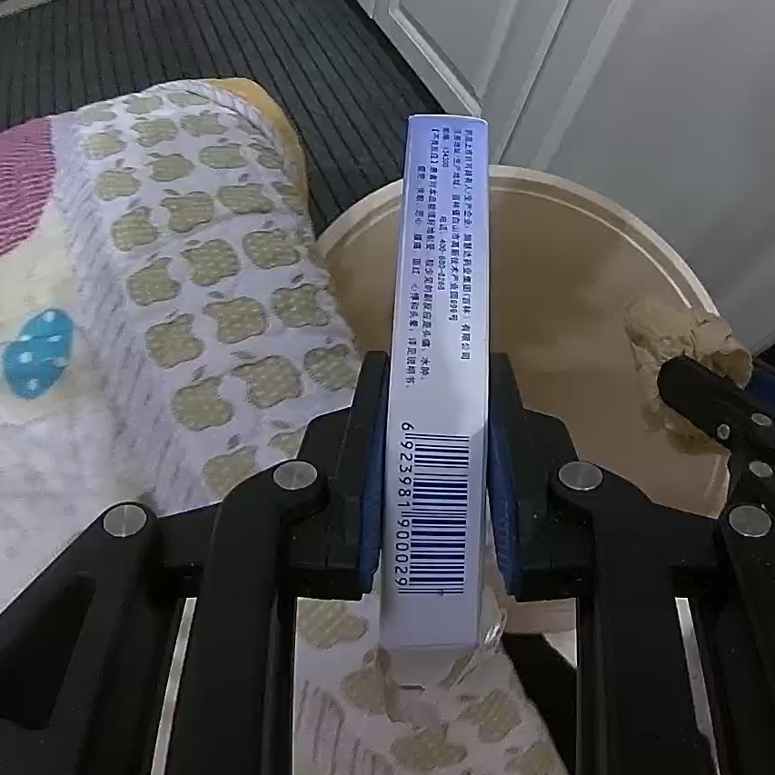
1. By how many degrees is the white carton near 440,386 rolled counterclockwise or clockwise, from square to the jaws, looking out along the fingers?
3 degrees clockwise.
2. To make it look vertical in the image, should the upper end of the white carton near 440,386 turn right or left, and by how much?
Turn it 2 degrees left.
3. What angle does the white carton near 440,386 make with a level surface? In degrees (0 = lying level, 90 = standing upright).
11 degrees.
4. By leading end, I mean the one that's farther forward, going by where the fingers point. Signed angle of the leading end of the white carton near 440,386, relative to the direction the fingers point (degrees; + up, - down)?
51
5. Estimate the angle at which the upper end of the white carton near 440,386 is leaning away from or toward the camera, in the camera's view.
11 degrees away.
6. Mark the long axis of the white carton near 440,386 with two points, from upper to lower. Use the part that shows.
450,115 and 428,653
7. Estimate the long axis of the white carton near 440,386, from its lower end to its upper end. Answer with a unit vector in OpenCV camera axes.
[0.07, -0.99, 0.14]
